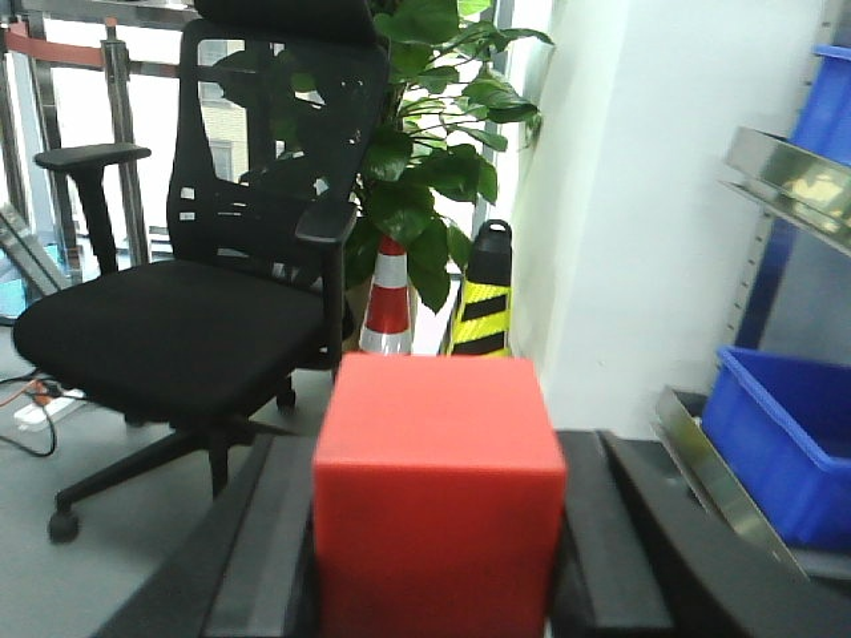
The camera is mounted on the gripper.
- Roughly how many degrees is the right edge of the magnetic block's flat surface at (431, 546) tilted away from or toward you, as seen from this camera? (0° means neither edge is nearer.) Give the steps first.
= Normal (right, down, forward): [0.04, 0.43, -0.90]
Result: Away by 3°
